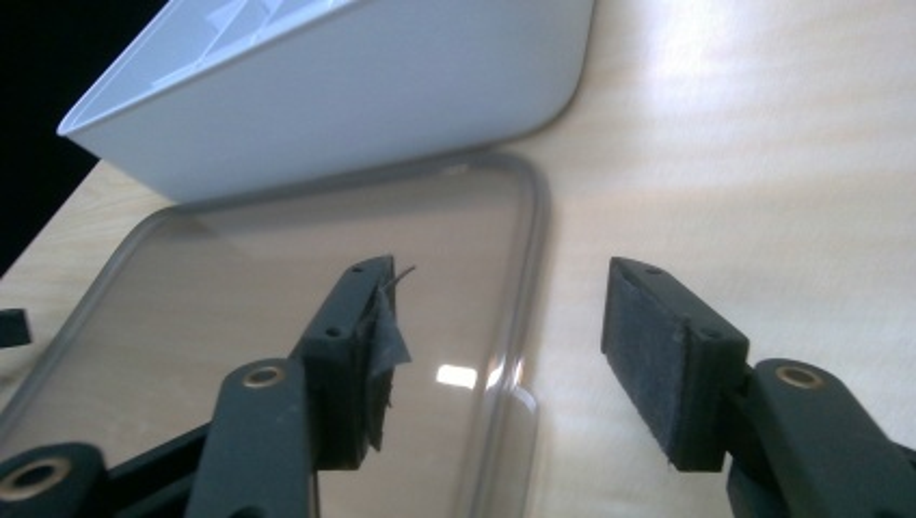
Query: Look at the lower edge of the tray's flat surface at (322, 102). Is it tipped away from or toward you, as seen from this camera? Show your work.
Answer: Normal (right, down, forward): (-0.19, 0.89, -0.41)
Result: Away.
